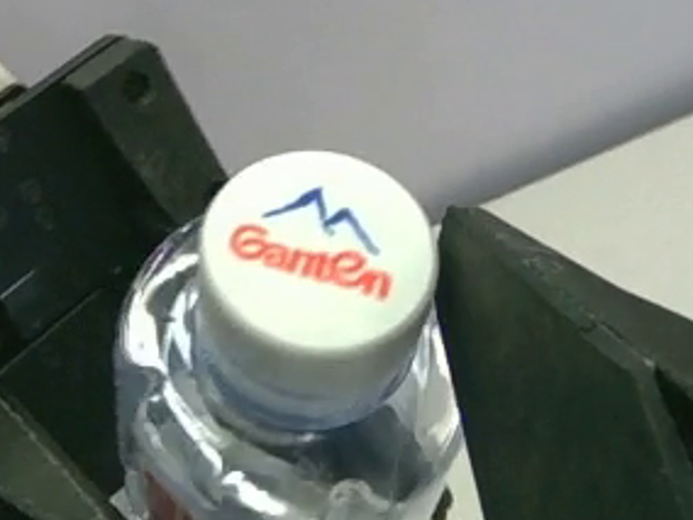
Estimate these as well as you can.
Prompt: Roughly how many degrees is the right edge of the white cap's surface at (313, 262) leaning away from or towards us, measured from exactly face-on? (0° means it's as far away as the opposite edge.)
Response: away by 6 deg

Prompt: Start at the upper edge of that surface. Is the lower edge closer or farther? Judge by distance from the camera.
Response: closer

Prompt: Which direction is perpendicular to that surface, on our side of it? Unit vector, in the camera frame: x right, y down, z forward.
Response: [0.13, -0.39, -0.91]

